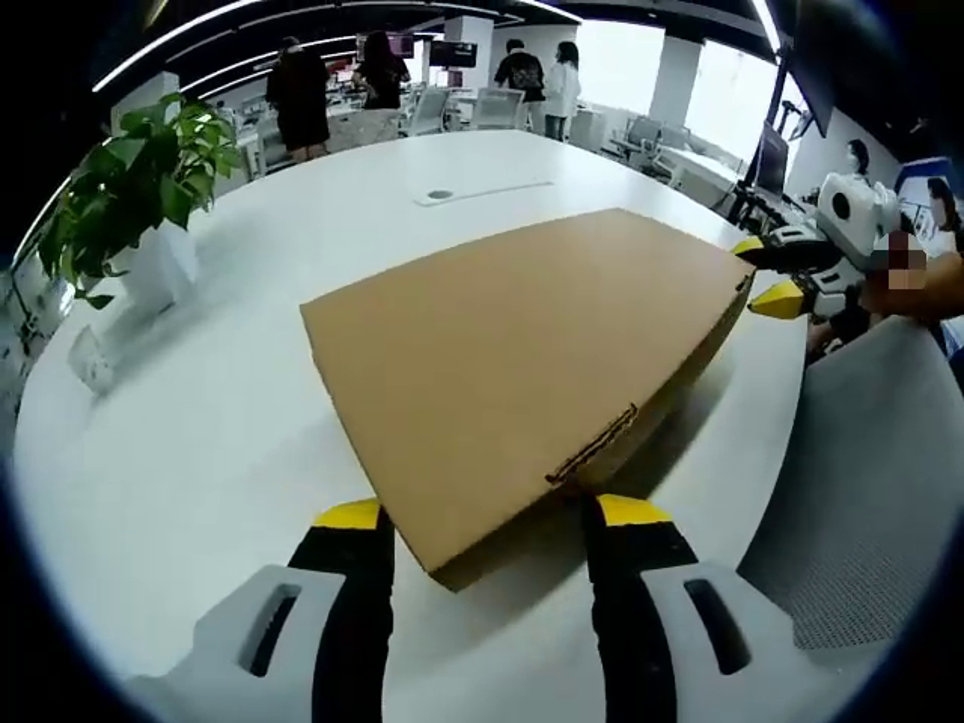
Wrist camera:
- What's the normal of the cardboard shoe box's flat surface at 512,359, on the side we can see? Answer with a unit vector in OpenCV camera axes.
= x=-0.03, y=-0.68, z=-0.73
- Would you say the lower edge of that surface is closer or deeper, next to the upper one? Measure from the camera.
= Closer
